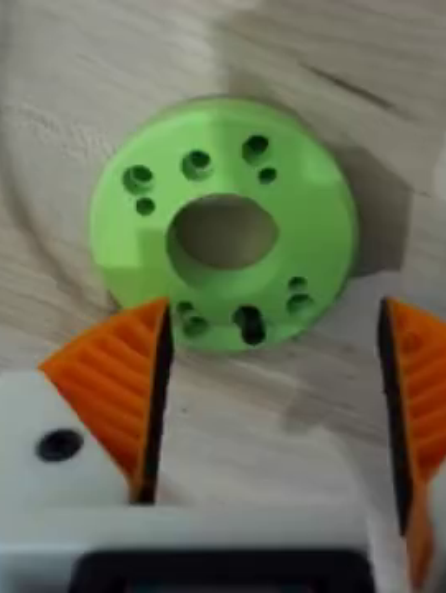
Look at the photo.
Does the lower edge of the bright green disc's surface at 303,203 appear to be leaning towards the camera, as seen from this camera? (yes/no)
No.

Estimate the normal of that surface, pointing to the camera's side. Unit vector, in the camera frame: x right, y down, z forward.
[-0.06, 0.52, -0.85]

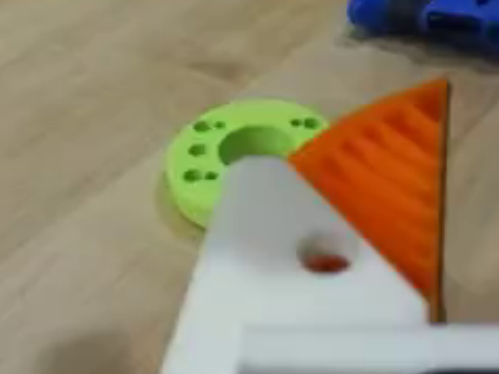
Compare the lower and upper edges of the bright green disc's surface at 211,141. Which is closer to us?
The lower edge.

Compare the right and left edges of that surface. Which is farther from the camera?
The left edge.

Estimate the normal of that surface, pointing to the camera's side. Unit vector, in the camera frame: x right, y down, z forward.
[-0.08, -0.72, -0.69]

